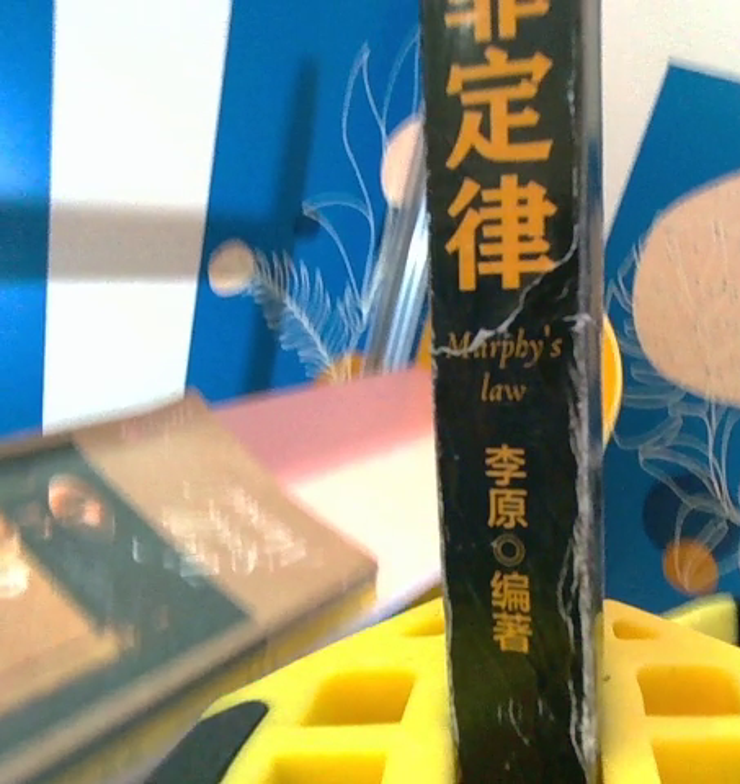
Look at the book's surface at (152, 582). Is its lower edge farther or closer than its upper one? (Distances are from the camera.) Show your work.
Normal (right, down, forward): [0.26, -0.85, -0.45]
Result: closer
